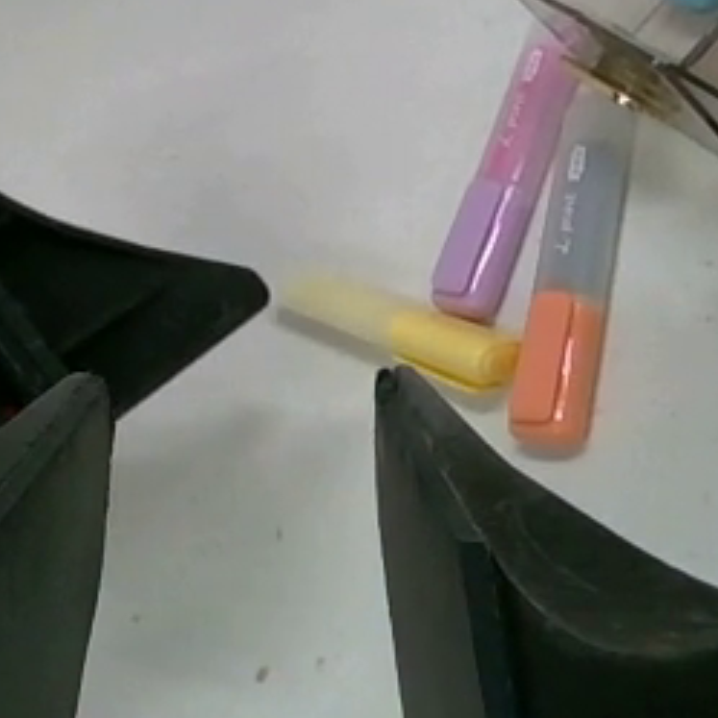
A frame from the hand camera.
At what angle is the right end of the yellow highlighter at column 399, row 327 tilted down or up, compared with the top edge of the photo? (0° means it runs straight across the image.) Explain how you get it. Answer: Ends: right column 512, row 374; left column 288, row 281
Result: 23 degrees down
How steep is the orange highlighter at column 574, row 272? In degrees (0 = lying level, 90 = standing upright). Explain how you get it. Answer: Ends: upper column 600, row 91; lower column 546, row 451
Axis, lower to upper (right, down, forward): [0.22, -0.90, 0.37]
Up: [-0.61, -0.36, -0.71]
Result: 4 degrees
